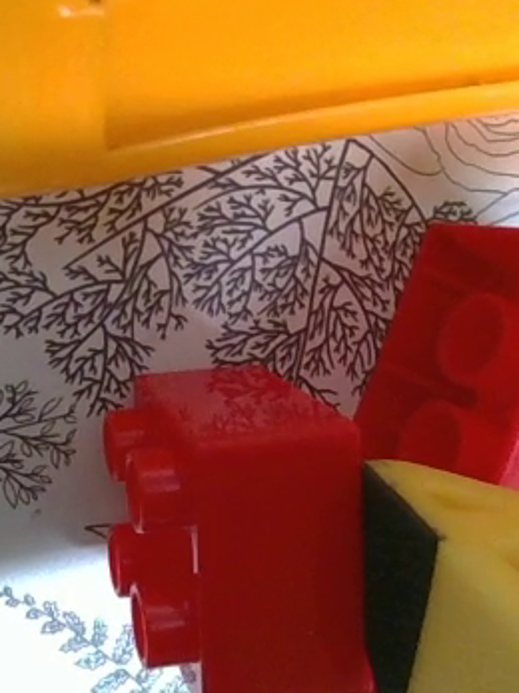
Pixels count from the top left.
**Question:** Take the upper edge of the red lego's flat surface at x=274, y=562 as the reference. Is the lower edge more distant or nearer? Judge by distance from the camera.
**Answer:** more distant

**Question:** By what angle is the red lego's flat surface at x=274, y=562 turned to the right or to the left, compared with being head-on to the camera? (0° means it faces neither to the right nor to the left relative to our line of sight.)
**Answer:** to the right by 14°

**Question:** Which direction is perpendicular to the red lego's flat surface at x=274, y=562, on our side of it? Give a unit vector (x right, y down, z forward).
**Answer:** [0.23, 0.16, -0.96]

